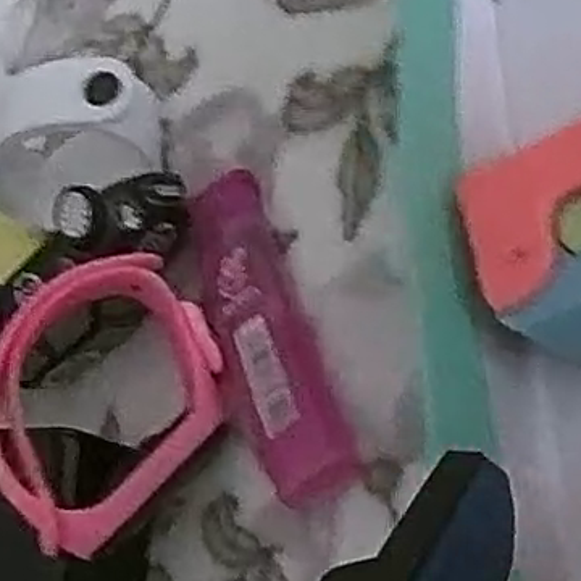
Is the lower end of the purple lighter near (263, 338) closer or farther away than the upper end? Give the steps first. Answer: Ends: lower (322, 499); upper (216, 174)
Axis, upper to lower (right, down, forward): x=0.27, y=0.77, z=-0.58
Result: Closer.
